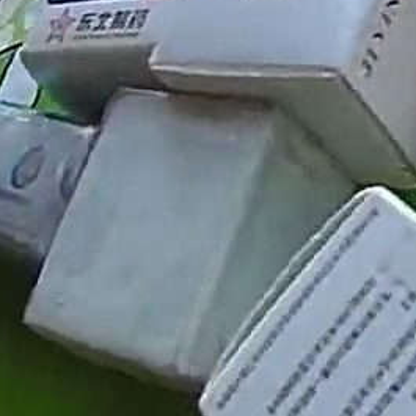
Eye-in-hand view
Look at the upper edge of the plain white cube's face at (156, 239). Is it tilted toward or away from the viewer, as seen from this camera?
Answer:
Away
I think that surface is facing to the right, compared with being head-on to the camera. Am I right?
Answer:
No
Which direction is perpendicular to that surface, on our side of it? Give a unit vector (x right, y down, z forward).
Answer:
x=-0.53, y=-0.38, z=-0.76
